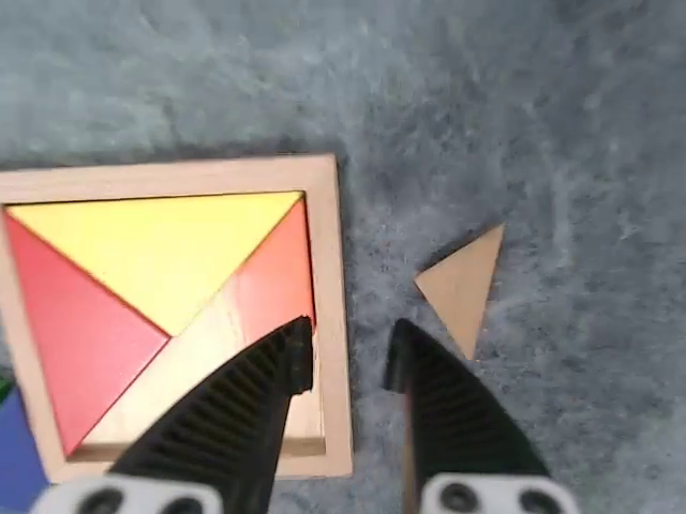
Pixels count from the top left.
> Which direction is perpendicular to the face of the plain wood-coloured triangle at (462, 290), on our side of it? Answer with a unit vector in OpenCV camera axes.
[-0.13, 0.08, -0.99]
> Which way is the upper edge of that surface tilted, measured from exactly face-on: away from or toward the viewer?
Toward
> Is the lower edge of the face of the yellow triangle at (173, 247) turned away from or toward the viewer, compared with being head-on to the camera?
Away
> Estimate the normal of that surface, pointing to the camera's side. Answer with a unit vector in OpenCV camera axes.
[-0.03, 0.33, -0.94]
